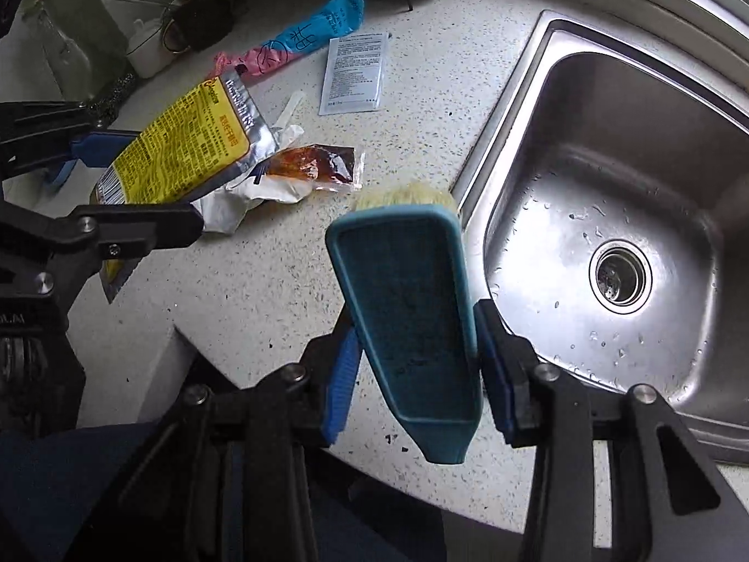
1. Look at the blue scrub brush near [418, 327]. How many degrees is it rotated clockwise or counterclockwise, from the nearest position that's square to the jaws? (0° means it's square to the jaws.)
10 degrees CCW
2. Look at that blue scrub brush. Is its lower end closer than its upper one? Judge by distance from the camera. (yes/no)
no
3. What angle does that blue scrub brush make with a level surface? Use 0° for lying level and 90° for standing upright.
40 degrees
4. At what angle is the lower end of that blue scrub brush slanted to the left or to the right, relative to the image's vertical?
13 degrees right
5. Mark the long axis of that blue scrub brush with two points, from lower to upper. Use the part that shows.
[451, 465] and [388, 187]
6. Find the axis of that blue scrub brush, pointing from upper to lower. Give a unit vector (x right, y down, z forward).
x=0.22, y=0.88, z=0.41
